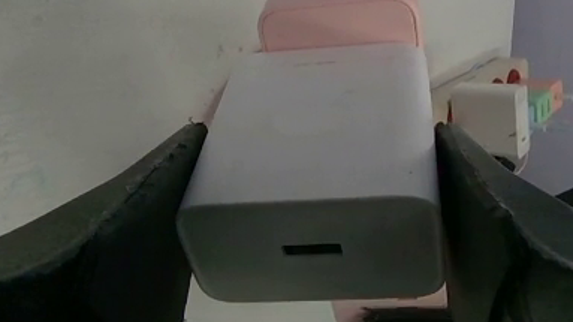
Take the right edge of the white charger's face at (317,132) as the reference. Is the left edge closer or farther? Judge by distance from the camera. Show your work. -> Normal (right, down, forward): x=-0.17, y=-0.74, z=-0.65
Result: Farther
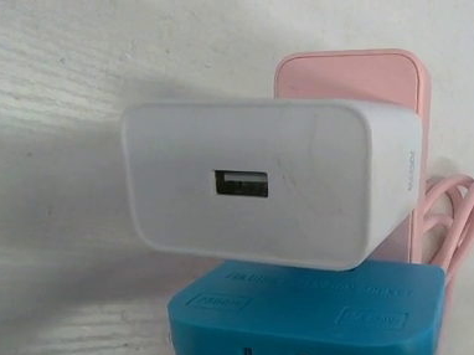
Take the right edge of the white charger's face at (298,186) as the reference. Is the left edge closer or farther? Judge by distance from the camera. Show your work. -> Normal (right, down, forward): x=-0.38, y=0.16, z=-0.91
Result: Farther
